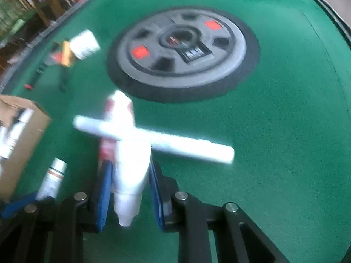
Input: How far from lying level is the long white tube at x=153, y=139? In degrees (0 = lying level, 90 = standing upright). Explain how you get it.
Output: Ends: left x=73, y=119; right x=234, y=156
Axis, right to left (right, down, forward): x=-0.98, y=-0.21, z=0.03
Up: x=-0.13, y=-0.42, z=-0.90
Result: 11 deg
